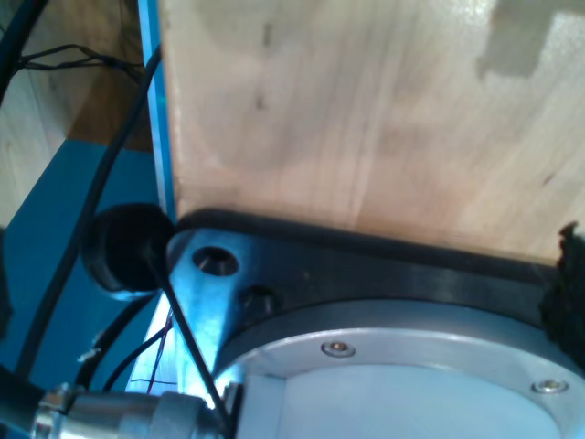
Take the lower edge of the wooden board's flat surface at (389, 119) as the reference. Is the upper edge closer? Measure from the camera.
Yes
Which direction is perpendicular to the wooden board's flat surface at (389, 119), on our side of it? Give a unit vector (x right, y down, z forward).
[-0.13, 0.70, -0.70]
